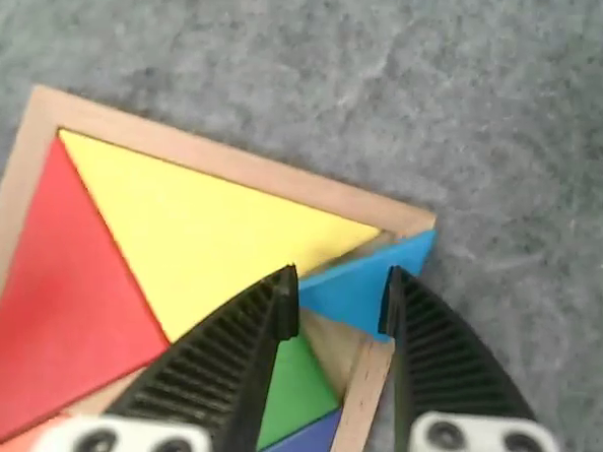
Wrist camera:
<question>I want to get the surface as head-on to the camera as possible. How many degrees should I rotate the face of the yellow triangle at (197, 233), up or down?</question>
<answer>Turn it 4 degrees up</answer>
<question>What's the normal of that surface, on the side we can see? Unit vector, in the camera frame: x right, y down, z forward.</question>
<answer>(0.00, 0.06, -1.00)</answer>
